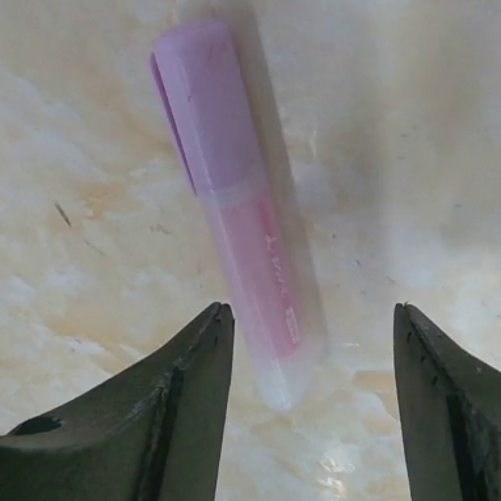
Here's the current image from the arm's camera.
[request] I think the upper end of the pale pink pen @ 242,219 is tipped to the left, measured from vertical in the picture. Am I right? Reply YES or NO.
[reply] YES
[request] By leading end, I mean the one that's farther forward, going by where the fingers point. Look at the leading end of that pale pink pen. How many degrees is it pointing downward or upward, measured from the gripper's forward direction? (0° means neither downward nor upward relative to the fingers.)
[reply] 67 degrees up
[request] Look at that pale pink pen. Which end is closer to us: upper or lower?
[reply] upper
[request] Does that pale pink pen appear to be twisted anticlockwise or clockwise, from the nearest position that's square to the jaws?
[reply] anticlockwise
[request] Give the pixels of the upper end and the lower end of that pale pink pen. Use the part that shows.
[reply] 184,24 and 298,404
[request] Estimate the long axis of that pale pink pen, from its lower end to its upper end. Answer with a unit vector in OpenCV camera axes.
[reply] [-0.26, -0.87, -0.43]
